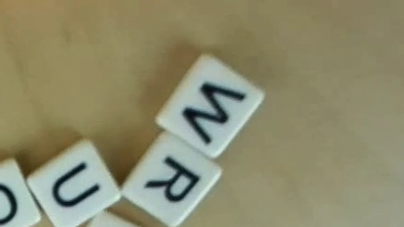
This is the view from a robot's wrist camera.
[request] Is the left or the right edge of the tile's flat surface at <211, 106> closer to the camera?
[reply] the left edge
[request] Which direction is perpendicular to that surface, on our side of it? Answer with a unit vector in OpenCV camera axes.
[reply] [0.31, 0.17, -0.93]
